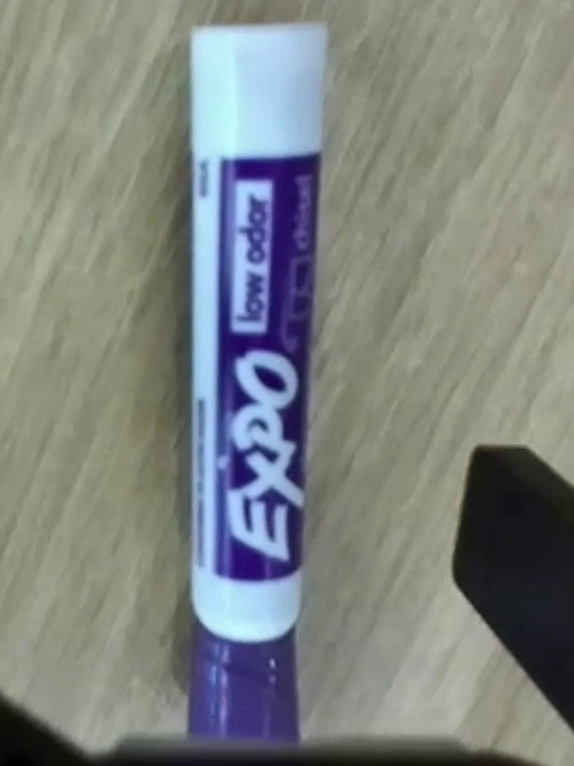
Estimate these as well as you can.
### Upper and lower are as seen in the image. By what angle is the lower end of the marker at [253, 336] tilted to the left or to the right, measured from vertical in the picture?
1 deg to the left

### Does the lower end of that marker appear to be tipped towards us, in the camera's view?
no

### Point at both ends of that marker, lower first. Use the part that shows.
[246, 643] and [260, 24]

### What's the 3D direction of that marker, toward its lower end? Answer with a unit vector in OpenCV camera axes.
x=-0.03, y=0.95, z=0.31

